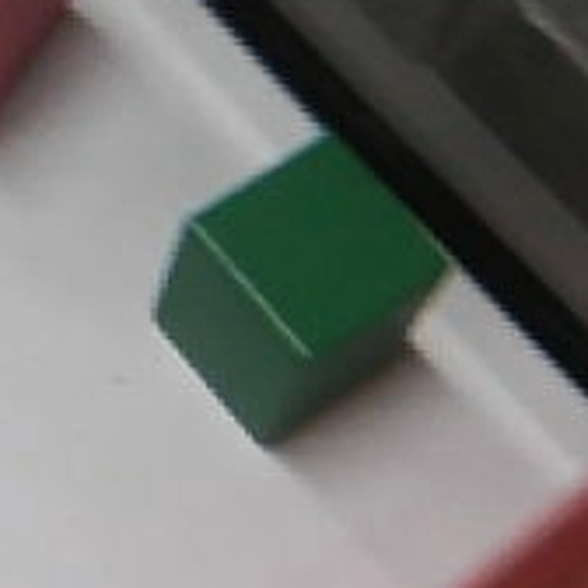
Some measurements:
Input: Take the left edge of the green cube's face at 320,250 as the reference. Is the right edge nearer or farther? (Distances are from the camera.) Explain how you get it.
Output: Normal (right, down, forward): (0.28, -0.50, -0.82)
Result: Farther
